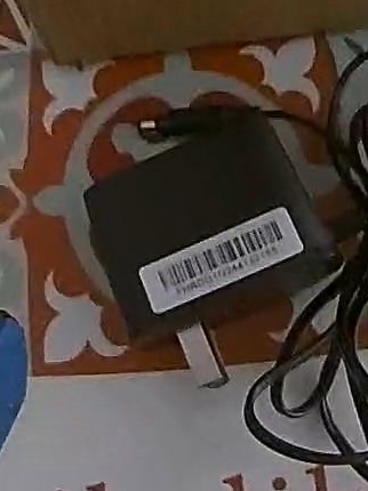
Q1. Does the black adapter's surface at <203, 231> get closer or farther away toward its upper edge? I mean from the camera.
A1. Farther away.

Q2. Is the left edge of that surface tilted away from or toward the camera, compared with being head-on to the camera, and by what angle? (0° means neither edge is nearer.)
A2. 12 degrees away from the camera.

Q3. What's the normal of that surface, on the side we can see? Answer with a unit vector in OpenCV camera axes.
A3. (-0.22, -0.27, -0.94)

